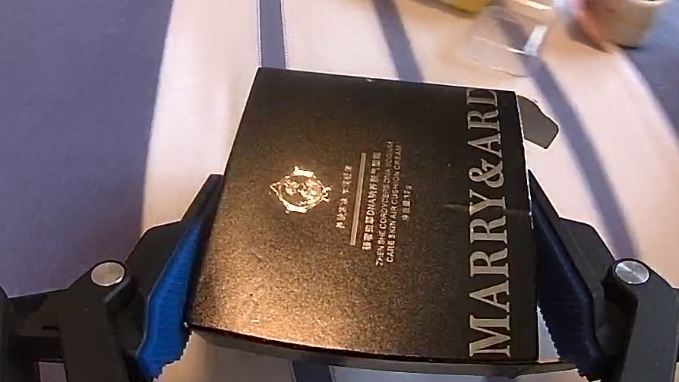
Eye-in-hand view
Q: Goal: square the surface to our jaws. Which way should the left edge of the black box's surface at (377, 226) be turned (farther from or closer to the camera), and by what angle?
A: 0°.
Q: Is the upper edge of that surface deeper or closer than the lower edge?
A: Deeper.
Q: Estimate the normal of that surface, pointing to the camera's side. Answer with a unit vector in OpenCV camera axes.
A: (-0.05, -0.47, -0.88)
